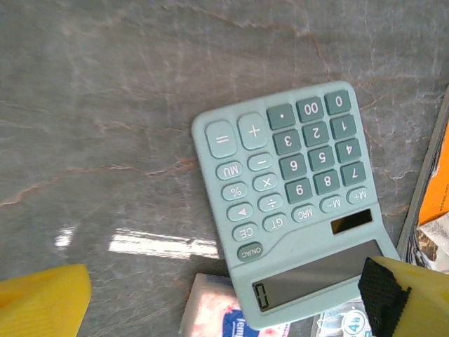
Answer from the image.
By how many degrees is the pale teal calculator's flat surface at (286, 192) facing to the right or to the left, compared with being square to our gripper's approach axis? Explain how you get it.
Normal (right, down, forward): (0.19, 0.05, -0.98)
Fingers: (0.00, -0.43, 0.90)
Result: Right by 13°.
